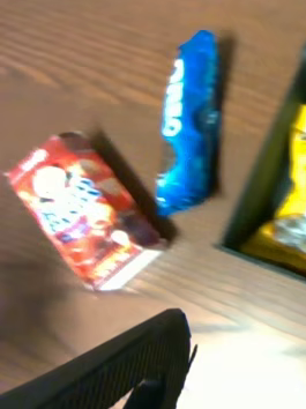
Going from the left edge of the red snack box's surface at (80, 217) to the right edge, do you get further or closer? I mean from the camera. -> closer
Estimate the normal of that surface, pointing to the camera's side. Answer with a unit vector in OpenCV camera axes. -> x=-0.54, y=-0.10, z=-0.83
